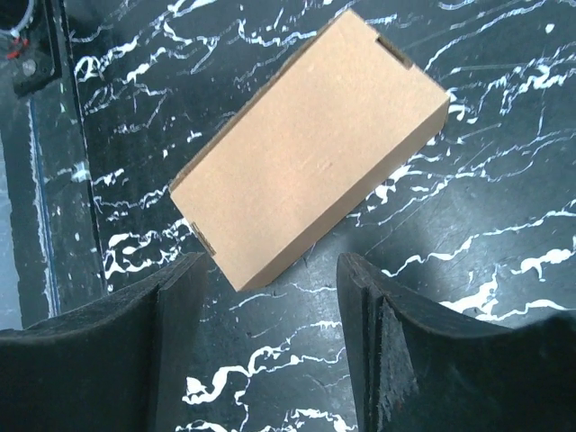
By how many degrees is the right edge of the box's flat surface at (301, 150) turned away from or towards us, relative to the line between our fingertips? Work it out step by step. Normal (right, down, forward): [-0.35, -0.09, -0.93]
Line between the fingertips: [1.00, 0.00, 0.03]
Result: towards by 22°
